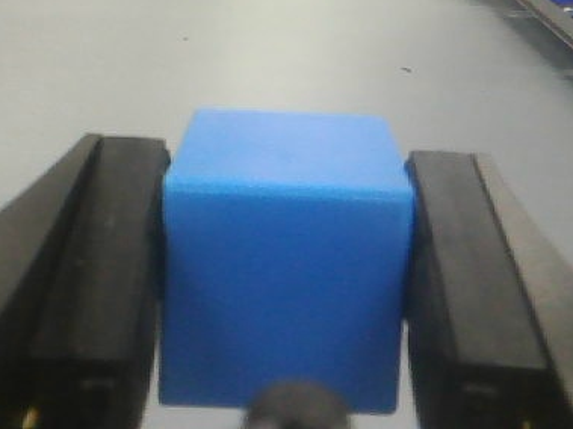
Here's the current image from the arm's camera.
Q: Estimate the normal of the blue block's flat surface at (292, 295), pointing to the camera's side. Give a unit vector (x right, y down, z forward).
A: [0.01, 0.51, -0.86]
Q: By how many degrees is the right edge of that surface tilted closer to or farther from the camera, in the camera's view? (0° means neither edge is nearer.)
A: farther from the camera by 1°
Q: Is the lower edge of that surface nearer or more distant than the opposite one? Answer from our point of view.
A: more distant
